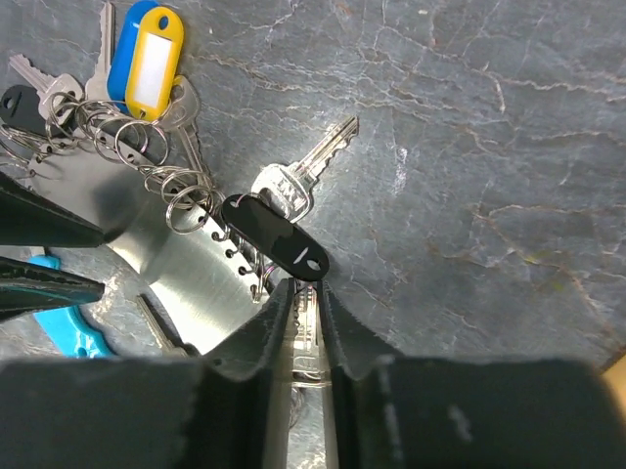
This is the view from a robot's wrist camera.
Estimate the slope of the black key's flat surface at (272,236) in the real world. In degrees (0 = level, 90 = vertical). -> 25 degrees
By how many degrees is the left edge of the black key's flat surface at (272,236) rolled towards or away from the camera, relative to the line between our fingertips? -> 0 degrees
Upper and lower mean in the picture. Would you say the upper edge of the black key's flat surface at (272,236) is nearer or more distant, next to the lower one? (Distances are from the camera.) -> More distant
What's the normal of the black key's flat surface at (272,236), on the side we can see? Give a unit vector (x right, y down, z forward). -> x=0.00, y=-0.18, z=-0.98
